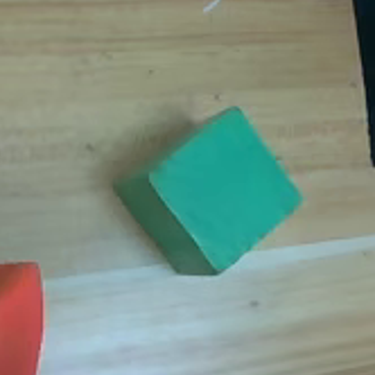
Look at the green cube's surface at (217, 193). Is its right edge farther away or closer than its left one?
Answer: Farther away
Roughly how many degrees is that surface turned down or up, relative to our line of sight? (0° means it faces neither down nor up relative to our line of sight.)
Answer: 5° up
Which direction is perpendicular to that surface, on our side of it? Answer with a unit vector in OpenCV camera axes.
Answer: [0.32, -0.09, -0.94]
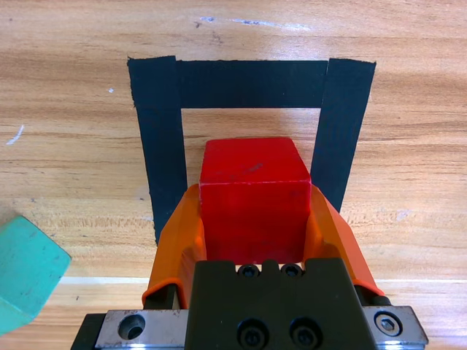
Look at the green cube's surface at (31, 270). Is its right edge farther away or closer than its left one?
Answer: Farther away
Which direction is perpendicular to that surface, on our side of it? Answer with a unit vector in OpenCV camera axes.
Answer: [0.86, -0.44, -0.24]
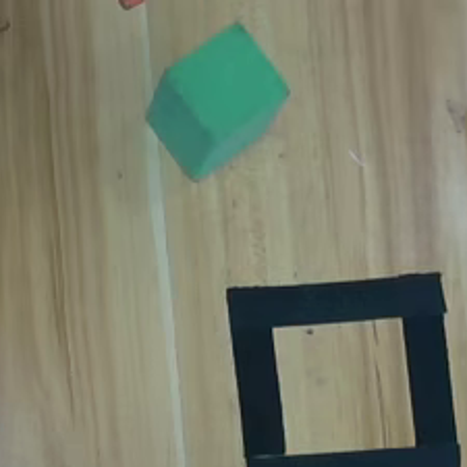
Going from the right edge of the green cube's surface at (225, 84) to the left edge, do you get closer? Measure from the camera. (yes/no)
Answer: Yes
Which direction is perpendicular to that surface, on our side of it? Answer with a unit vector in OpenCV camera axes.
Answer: [0.28, -0.34, -0.90]
